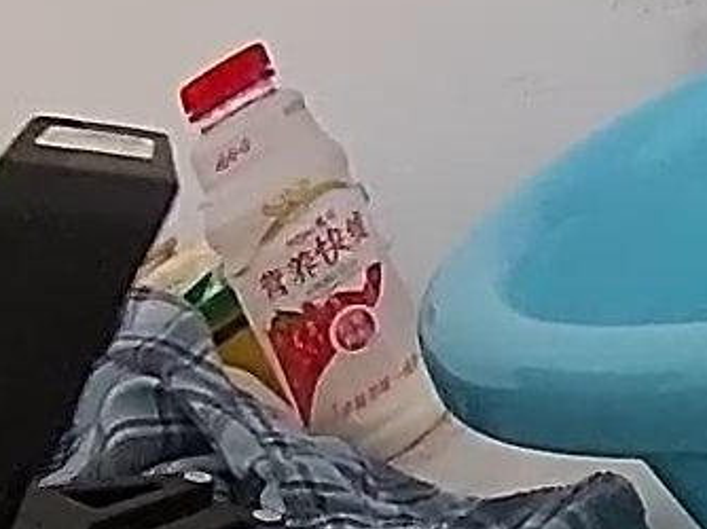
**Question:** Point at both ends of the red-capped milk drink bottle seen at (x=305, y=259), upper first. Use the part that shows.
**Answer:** (x=225, y=61) and (x=398, y=456)

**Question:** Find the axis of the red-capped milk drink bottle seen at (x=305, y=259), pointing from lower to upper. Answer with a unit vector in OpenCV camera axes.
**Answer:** (-0.45, -0.89, -0.08)

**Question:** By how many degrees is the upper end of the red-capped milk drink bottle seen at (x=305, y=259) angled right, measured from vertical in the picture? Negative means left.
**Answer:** -24

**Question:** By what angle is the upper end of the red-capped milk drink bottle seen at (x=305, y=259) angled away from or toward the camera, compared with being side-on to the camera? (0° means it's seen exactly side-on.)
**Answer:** 4° toward the camera

